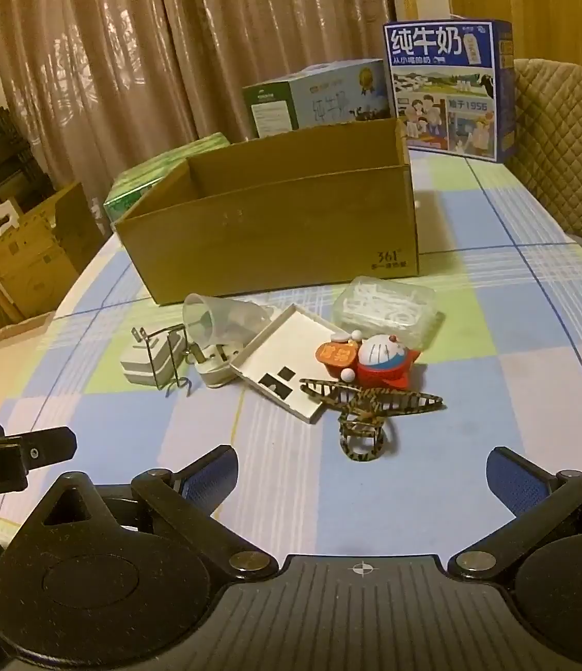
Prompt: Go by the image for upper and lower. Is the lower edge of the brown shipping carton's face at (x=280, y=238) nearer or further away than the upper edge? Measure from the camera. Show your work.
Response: Normal (right, down, forward): (-0.16, 0.72, -0.68)
Result: further away

